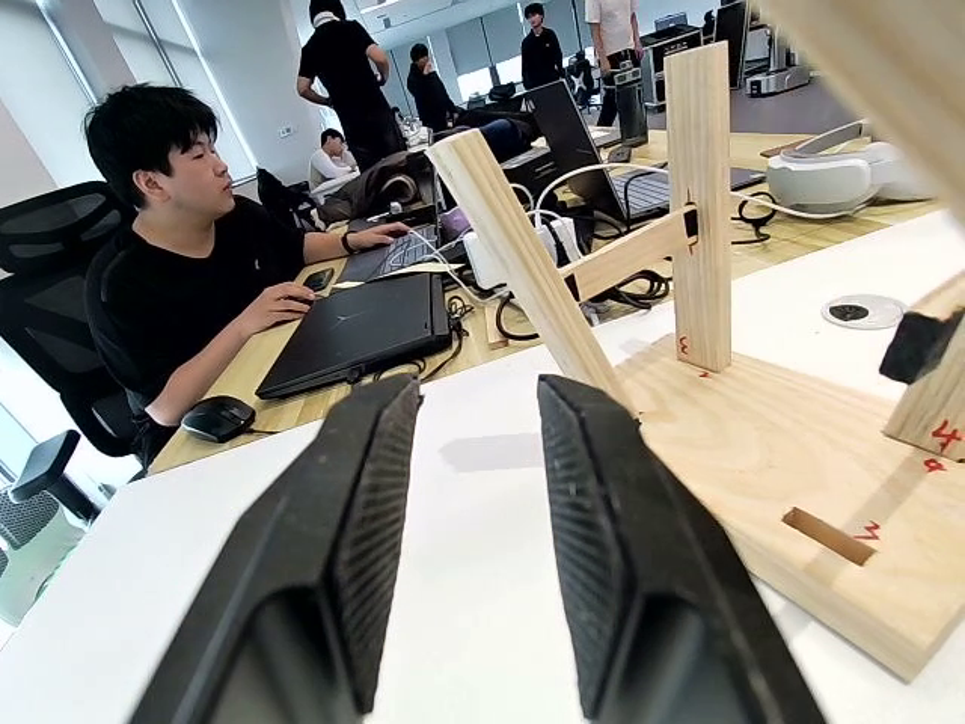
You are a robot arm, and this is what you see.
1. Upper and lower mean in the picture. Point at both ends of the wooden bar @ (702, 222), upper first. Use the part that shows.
(697, 48) and (706, 370)
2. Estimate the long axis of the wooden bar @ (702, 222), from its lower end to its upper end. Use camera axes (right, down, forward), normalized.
[-0.27, -0.84, -0.48]
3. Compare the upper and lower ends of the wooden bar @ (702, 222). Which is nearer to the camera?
Upper
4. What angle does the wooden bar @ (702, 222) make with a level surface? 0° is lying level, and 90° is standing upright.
89 degrees
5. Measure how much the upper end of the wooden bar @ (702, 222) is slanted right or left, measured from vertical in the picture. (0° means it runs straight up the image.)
Left by 2 degrees
